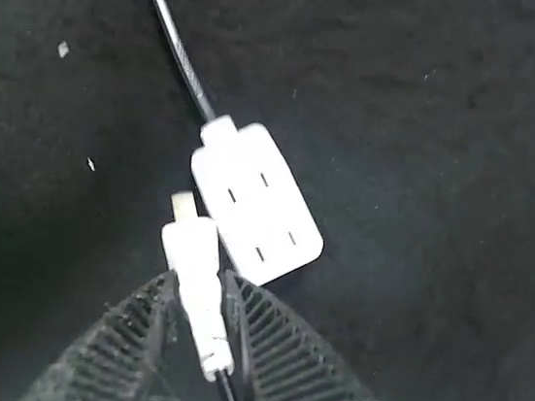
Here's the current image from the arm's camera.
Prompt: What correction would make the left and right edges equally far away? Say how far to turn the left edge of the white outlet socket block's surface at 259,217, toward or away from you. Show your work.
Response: Normal (right, down, forward): [0.16, -0.15, -0.98]
Result: Turn it away from me by 8 degrees.

